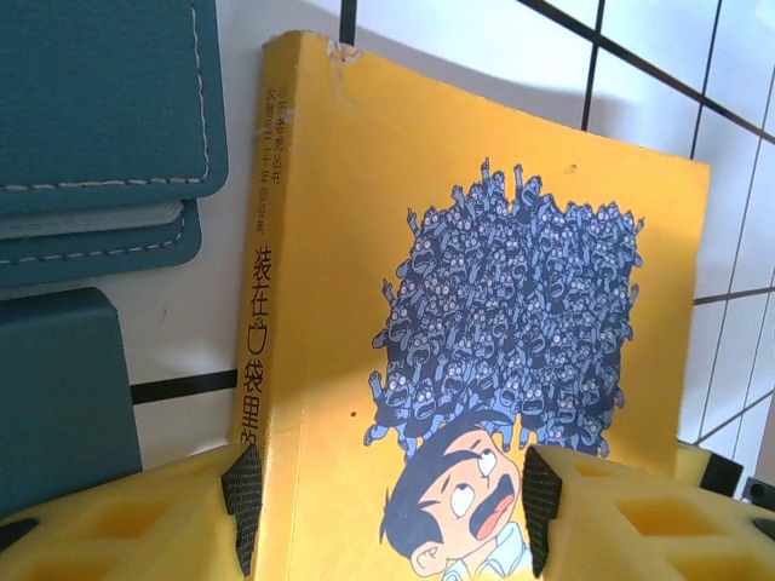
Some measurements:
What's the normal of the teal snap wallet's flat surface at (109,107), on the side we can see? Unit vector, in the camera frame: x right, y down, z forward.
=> (0.63, 0.25, -0.73)
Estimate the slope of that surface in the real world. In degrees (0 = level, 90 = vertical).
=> 4°
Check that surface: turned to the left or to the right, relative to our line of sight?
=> right
